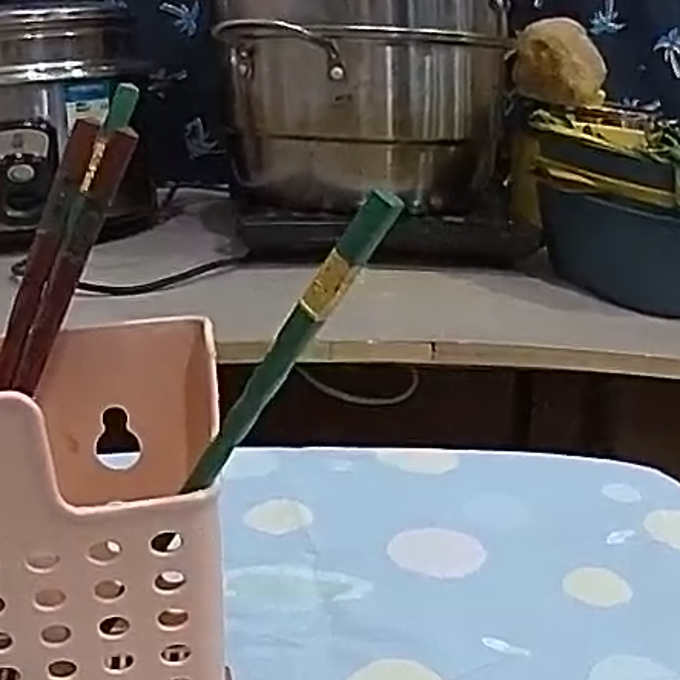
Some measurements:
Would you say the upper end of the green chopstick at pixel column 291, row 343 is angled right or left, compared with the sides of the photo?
right
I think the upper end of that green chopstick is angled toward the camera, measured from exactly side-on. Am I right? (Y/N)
Y
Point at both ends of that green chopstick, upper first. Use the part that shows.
column 391, row 194 and column 191, row 495
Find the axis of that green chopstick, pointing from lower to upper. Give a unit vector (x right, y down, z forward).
[0.50, -0.71, -0.50]
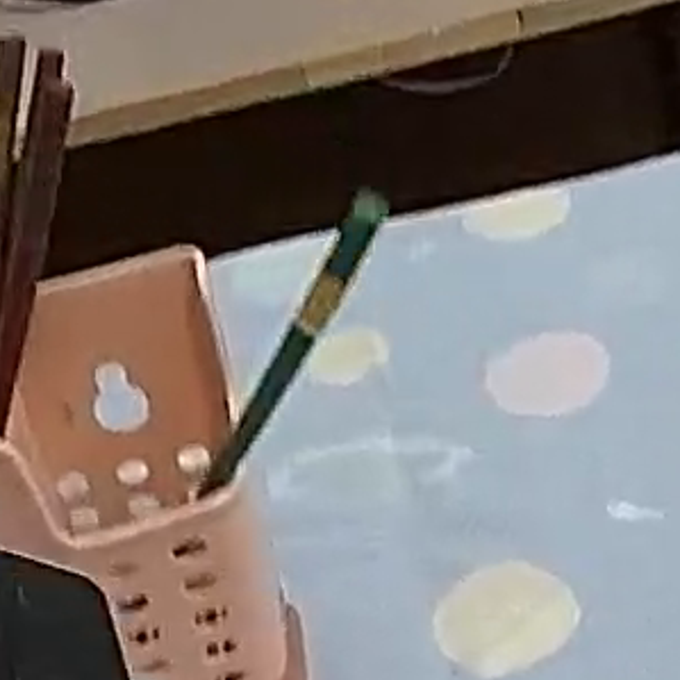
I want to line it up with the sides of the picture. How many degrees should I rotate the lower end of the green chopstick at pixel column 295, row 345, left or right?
turn it right by 30°
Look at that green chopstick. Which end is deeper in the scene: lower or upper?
lower
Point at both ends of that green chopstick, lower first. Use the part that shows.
column 207, row 494 and column 379, row 193
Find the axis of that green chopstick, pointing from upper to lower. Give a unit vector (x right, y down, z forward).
[-0.34, 0.56, 0.75]
